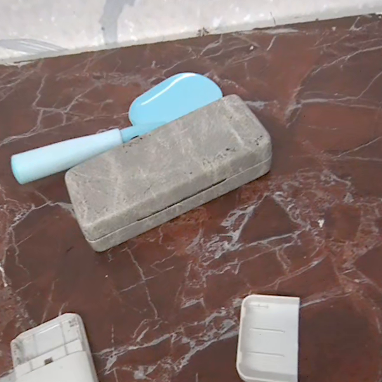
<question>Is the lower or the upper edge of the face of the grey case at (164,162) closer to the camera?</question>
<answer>The lower edge</answer>
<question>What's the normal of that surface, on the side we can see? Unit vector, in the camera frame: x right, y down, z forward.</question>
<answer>x=-0.15, y=-0.64, z=-0.76</answer>
